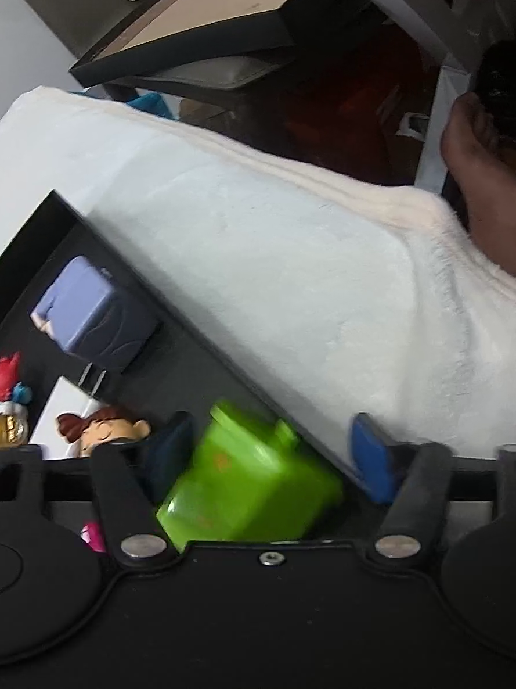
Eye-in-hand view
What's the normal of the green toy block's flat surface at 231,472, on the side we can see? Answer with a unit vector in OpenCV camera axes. [-0.01, 0.05, -1.00]
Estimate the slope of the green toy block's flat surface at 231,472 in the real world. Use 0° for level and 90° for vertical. 34 deg
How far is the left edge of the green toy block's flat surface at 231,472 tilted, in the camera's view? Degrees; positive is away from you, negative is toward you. 5
